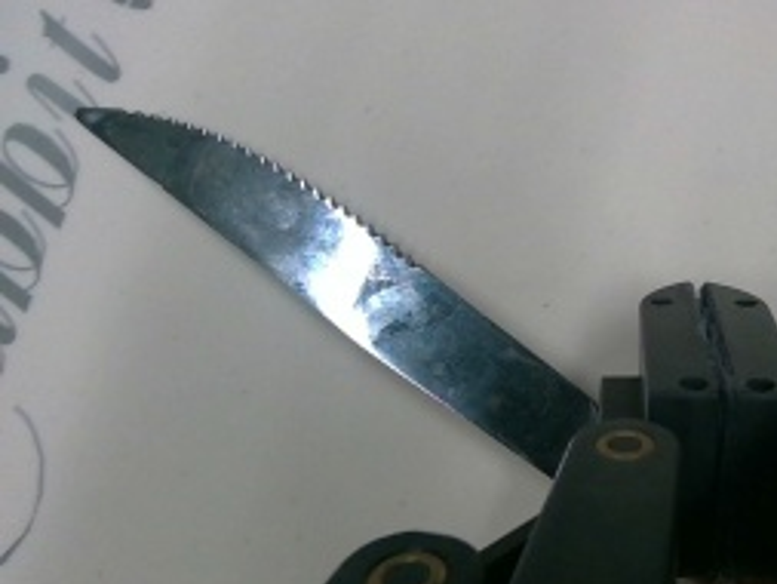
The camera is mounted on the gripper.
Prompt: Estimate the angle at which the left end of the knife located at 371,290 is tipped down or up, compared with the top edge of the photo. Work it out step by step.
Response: Ends: left 95,90; right 576,439
Result: Up by 36 degrees

